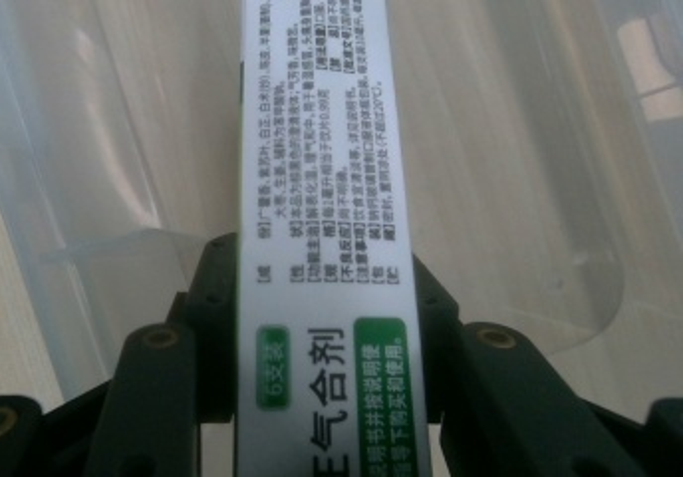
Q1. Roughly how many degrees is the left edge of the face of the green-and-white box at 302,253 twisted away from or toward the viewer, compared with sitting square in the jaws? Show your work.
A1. Normal (right, down, forward): (0.21, -0.27, -0.94)
Line between the fingertips: (0.98, 0.01, 0.19)
Result: Toward the viewer by 2 degrees

